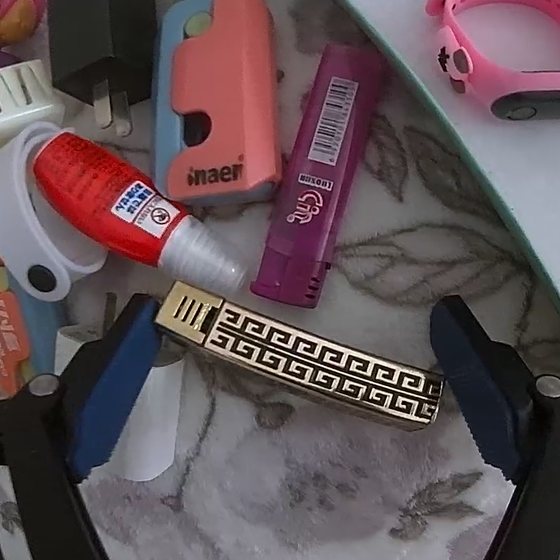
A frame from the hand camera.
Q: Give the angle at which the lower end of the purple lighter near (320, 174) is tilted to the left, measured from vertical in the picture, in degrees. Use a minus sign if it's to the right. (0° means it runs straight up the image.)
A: 17
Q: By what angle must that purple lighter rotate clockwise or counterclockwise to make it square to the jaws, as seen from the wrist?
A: Turn it 18 deg counterclockwise.
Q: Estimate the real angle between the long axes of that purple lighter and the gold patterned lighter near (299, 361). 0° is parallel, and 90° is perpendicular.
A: 85 deg.
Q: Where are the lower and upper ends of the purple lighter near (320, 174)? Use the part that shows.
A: (280, 304) and (359, 45)
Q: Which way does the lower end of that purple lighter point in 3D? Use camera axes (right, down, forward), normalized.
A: x=-0.30, y=0.94, z=0.14
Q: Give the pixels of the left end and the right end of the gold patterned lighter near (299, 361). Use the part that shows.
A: (163, 301) and (440, 408)
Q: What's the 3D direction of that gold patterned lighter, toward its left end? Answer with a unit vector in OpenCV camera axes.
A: x=-0.92, y=-0.39, z=0.03
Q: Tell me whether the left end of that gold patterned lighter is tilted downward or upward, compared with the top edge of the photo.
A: Upward.
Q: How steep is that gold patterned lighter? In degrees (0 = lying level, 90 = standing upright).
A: 10 deg.
